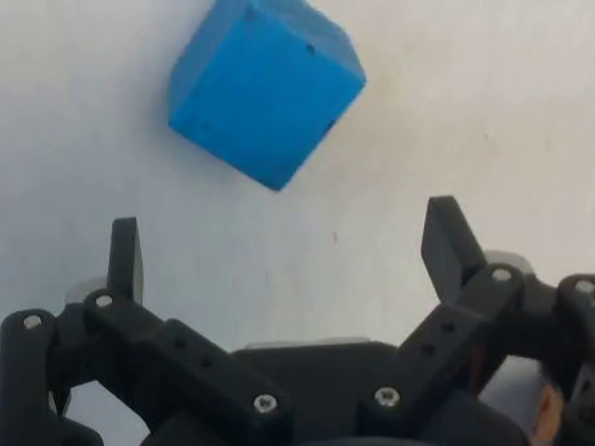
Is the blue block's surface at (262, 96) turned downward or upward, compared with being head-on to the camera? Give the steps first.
Normal (right, down, forward): (0.07, 0.53, -0.85)
Result: down
